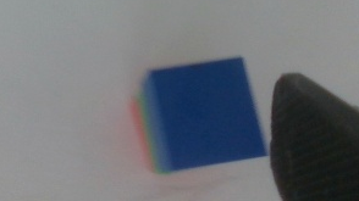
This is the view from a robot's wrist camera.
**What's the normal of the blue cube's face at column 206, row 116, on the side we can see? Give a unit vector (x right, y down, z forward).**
[0.26, 0.07, -0.96]

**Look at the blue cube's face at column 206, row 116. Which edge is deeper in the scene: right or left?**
Right

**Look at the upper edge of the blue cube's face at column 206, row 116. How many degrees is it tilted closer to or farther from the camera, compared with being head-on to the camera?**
Closer by 6 degrees

